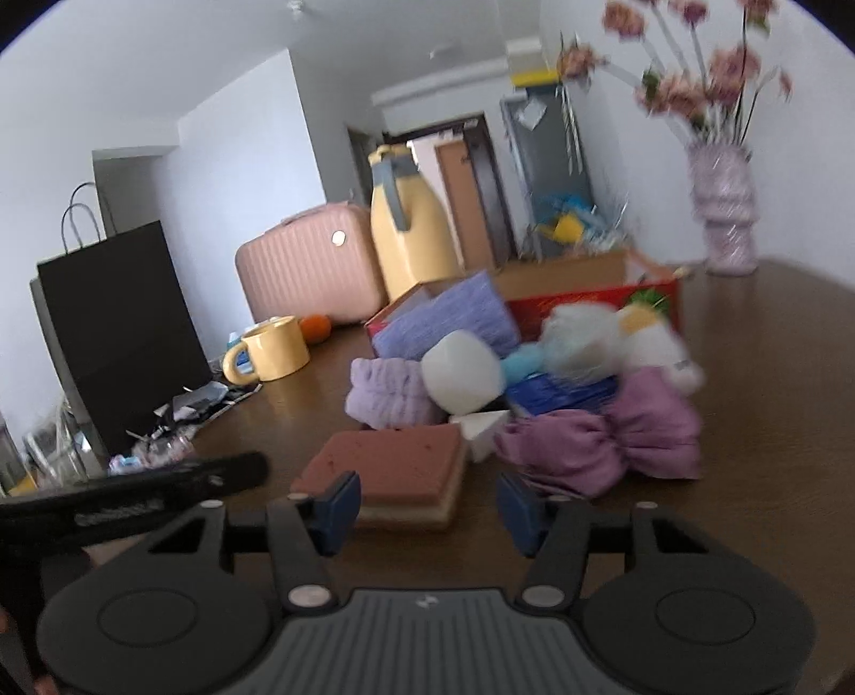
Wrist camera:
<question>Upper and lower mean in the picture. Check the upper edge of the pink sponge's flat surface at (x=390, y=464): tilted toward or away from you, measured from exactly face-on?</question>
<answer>away</answer>
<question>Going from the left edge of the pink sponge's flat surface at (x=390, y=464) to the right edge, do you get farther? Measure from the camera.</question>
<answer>no</answer>
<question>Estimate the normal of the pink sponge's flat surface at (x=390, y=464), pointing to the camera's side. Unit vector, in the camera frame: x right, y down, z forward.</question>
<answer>[-0.25, -0.91, -0.34]</answer>
